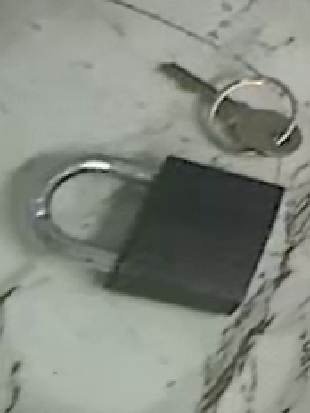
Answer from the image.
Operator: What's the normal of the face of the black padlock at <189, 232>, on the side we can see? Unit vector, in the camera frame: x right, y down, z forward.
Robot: (0.17, -0.44, -0.88)
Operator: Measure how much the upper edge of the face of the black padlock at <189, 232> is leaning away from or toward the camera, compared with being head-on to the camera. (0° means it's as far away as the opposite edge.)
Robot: 26° away from the camera.
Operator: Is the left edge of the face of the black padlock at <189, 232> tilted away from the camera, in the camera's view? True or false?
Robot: False.
